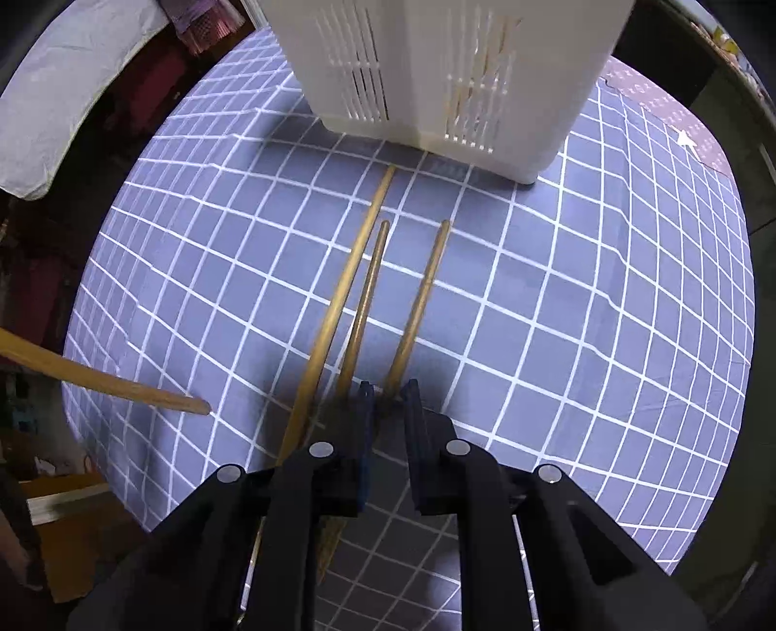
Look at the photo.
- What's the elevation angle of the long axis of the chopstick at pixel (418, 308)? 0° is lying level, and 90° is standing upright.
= 0 degrees
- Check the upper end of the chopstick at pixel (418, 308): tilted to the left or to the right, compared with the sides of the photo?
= to the right
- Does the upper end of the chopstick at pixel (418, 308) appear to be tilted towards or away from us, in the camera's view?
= away from us
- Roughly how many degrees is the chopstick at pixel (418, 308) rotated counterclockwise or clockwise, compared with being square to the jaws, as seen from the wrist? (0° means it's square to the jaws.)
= clockwise by 20 degrees
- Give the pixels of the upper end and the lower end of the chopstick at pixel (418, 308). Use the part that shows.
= (447, 219) and (388, 396)
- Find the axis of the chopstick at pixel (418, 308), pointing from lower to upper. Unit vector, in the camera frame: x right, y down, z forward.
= x=0.33, y=-0.94, z=0.11
